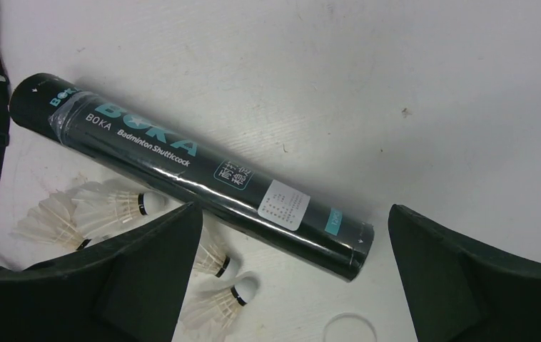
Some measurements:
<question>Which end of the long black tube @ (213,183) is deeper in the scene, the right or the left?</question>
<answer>Left.</answer>
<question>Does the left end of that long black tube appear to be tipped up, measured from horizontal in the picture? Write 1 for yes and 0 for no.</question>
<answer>1</answer>
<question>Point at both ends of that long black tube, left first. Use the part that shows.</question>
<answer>(16,88) and (366,256)</answer>
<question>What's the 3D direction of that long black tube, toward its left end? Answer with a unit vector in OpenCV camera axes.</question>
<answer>[-0.90, -0.43, 0.09]</answer>
